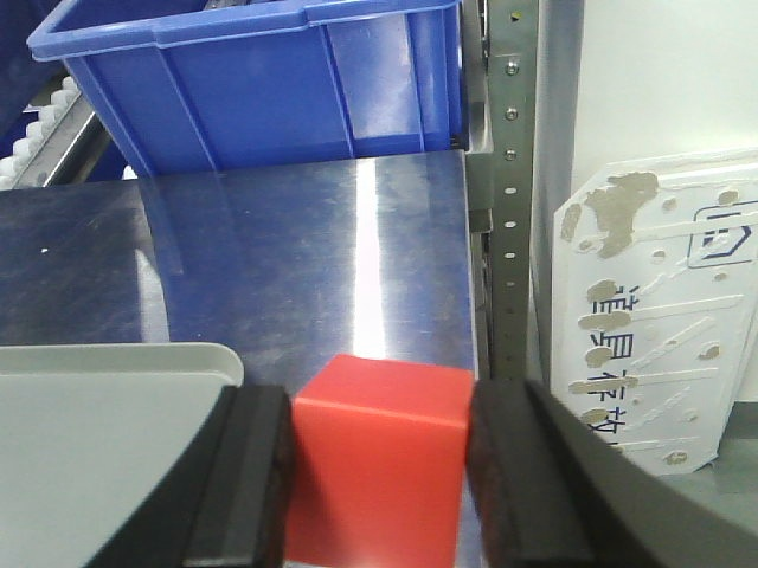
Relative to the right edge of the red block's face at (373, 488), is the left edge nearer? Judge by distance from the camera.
nope

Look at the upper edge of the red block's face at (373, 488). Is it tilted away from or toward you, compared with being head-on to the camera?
toward

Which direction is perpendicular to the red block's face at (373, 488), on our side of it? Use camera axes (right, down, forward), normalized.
x=-0.12, y=0.29, z=-0.95

